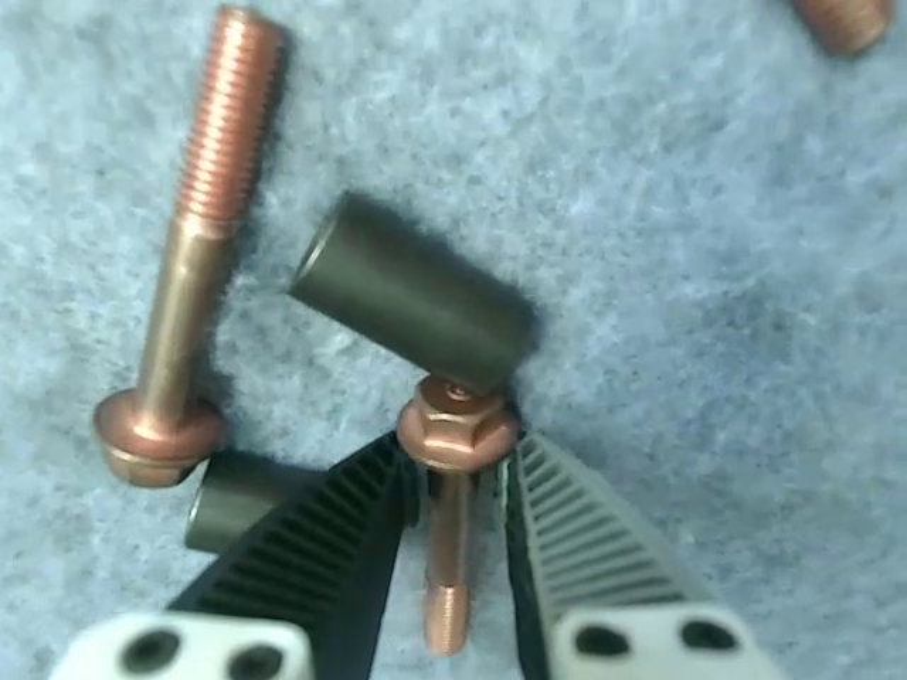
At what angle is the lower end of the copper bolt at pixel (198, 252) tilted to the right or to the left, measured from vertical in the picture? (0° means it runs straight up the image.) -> 14° to the left
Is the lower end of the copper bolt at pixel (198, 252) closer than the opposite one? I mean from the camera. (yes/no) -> no
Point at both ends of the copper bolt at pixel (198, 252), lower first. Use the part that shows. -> (141, 486) and (255, 12)
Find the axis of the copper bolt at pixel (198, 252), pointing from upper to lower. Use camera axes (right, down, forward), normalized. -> [-0.37, 0.85, 0.37]
